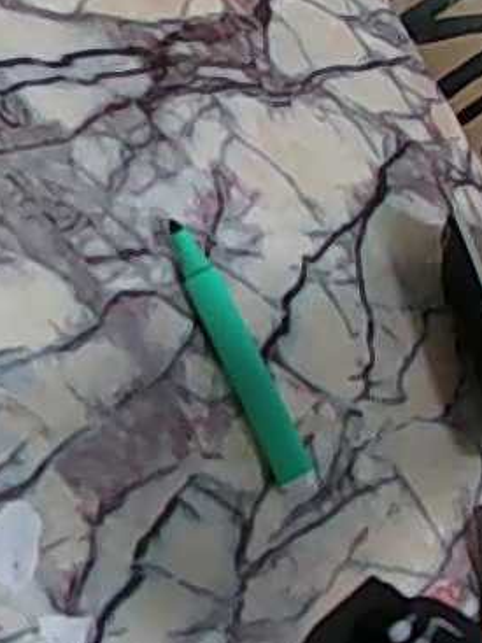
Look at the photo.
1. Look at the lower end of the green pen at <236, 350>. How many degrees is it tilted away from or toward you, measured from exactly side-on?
Toward by 4 deg.
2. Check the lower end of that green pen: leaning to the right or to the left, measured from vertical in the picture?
Right.
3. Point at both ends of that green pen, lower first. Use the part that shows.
<299, 480> and <170, 220>
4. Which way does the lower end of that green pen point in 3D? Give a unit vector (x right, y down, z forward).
(0.46, 0.88, -0.10)
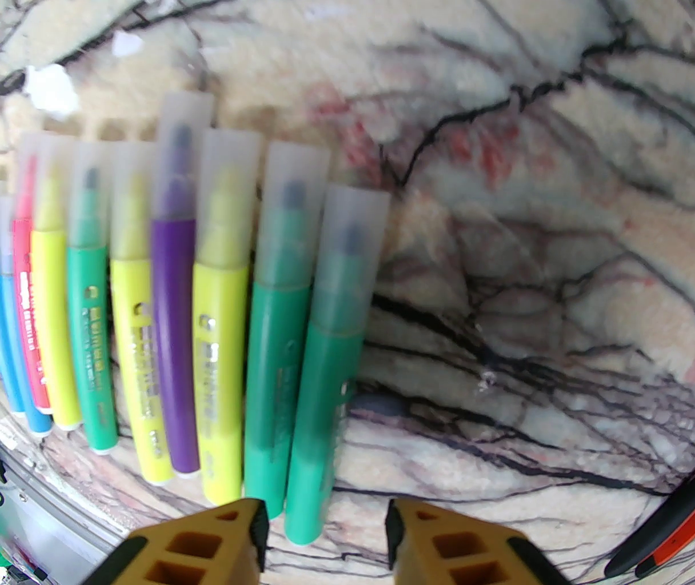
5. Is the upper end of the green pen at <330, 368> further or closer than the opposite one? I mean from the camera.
Closer.
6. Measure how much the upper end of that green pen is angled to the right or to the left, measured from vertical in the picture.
Right by 10 deg.
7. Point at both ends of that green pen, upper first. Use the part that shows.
<360, 187> and <298, 544>
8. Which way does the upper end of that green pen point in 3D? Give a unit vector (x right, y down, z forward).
(0.16, -0.94, -0.29)
